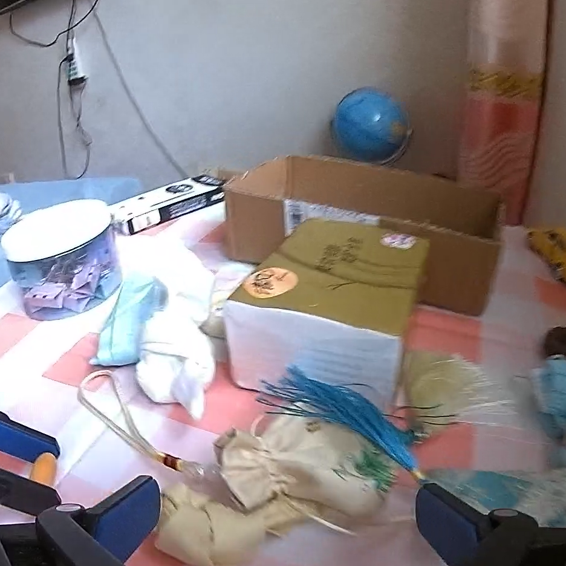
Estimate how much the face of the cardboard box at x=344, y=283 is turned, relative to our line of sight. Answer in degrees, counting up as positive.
60

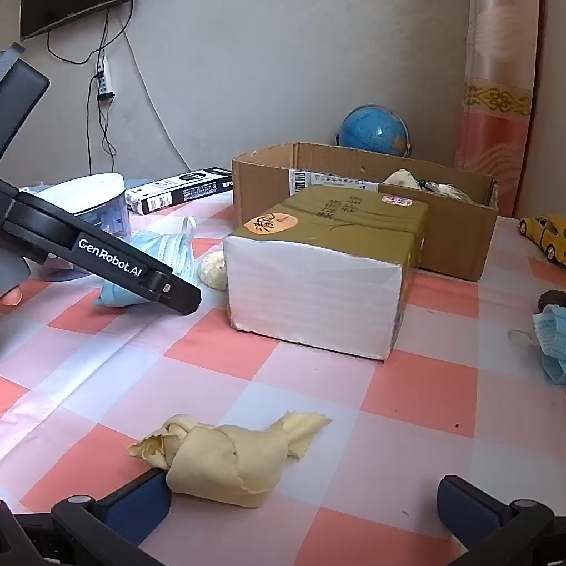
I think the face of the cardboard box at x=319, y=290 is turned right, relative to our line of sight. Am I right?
no

